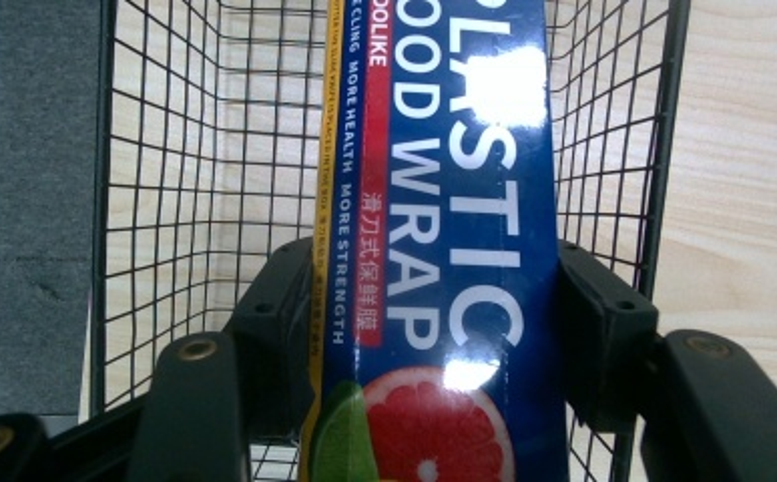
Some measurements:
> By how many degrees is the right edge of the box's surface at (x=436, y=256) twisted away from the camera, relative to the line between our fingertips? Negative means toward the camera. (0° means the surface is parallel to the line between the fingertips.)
4
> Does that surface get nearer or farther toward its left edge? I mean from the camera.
nearer
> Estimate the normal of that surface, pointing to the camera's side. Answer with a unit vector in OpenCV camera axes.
(0.08, -0.16, -0.98)
